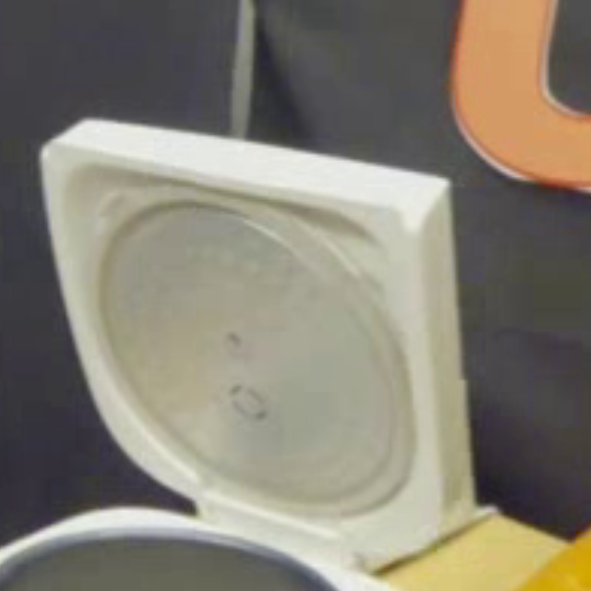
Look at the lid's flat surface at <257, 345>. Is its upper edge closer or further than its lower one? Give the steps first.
Normal (right, down, forward): [-0.55, 0.32, -0.77]
Result: closer
